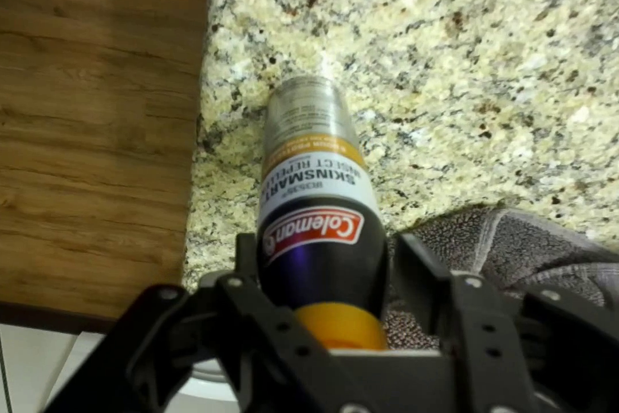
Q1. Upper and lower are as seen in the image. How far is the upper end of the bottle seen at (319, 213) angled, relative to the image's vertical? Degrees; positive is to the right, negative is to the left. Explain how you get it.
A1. Ends: upper (297, 77); lower (341, 353)
Result: -9

